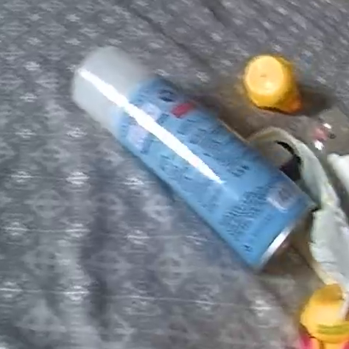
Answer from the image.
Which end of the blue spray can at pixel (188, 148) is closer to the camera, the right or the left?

right

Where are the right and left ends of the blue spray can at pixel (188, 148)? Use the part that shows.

(284, 244) and (83, 62)

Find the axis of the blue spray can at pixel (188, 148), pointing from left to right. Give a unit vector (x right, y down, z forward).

x=0.70, y=0.64, z=-0.32

